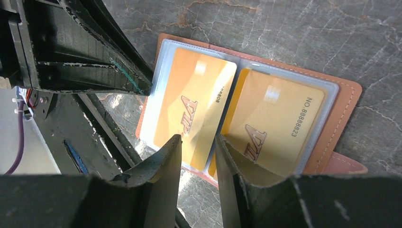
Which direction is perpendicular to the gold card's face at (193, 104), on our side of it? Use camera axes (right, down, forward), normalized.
x=-0.52, y=0.08, z=-0.85
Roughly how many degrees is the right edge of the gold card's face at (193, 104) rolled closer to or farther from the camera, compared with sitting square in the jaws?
Closer by 31 deg.
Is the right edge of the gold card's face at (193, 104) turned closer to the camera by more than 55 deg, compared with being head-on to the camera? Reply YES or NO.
NO
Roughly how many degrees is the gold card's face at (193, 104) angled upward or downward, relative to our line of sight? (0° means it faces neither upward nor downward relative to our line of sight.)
Down by 3 deg.
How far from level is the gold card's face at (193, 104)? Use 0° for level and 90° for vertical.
2 deg.
